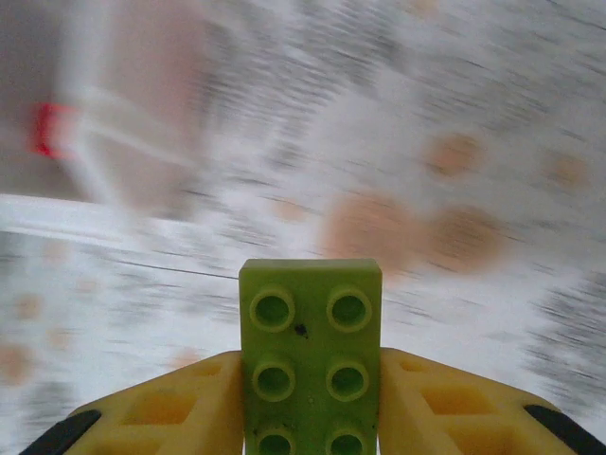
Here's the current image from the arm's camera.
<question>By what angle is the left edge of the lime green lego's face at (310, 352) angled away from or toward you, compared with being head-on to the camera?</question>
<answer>2 degrees away from me.</answer>
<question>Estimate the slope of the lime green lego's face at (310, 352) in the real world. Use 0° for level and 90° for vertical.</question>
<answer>21 degrees.</answer>
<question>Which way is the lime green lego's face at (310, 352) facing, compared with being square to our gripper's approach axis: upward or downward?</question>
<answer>Upward.</answer>
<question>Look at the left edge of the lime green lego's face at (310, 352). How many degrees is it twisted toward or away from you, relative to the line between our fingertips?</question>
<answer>2 degrees away from me.</answer>
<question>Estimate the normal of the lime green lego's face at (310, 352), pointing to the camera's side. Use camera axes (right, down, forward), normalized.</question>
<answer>[-0.05, 0.07, -1.00]</answer>
